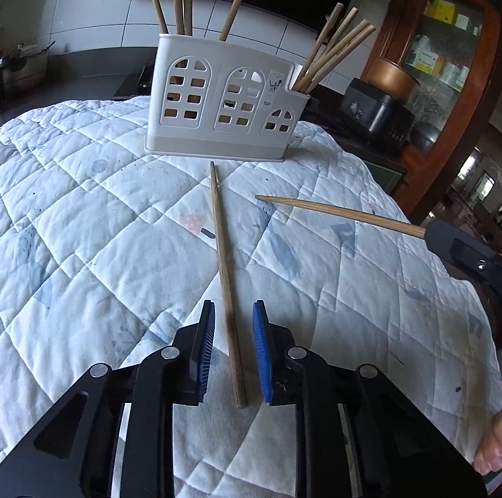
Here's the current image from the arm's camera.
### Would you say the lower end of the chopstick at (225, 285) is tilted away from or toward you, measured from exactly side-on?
Toward

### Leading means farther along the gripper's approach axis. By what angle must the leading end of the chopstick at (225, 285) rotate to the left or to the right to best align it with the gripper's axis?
Turn it right by 8°

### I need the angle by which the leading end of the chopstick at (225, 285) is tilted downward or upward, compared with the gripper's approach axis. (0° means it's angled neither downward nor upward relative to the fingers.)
Up by 36°

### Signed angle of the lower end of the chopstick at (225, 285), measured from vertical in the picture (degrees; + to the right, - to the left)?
7

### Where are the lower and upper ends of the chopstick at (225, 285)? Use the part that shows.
(242, 407) and (211, 161)

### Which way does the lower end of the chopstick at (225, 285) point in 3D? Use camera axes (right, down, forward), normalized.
x=0.17, y=0.77, z=-0.61

